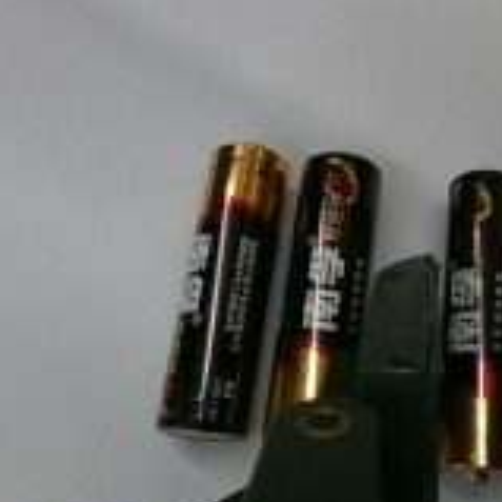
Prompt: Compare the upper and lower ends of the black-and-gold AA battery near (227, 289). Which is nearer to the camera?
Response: lower

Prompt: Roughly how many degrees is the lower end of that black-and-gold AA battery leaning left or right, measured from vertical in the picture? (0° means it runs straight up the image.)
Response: 10° left

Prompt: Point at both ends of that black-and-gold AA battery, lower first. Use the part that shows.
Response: (200, 439) and (254, 143)

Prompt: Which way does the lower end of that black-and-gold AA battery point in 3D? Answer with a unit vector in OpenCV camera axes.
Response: x=-0.16, y=0.94, z=-0.31

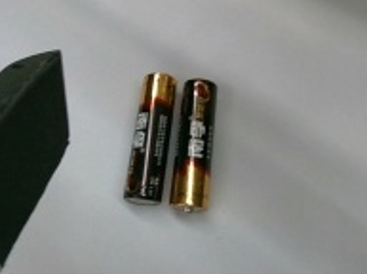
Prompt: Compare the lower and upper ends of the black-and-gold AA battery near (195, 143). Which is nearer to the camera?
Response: lower

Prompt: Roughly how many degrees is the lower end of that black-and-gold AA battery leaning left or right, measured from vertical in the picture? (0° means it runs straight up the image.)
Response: 5° left

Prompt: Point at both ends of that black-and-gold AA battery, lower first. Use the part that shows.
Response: (189, 212) and (200, 78)

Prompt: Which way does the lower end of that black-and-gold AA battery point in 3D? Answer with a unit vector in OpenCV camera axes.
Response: x=-0.09, y=0.96, z=-0.26

